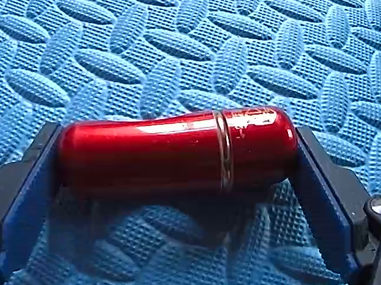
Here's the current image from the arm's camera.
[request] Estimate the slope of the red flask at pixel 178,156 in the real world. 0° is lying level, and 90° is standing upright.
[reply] 2 deg
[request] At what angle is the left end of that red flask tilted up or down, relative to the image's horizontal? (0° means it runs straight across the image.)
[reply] down by 5 deg
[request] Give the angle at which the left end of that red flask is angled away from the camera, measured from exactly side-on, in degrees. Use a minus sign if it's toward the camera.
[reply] -3
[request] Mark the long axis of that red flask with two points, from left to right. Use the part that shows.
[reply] 59,161 and 296,141
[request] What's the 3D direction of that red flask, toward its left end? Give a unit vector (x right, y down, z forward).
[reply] [-0.99, 0.09, -0.08]
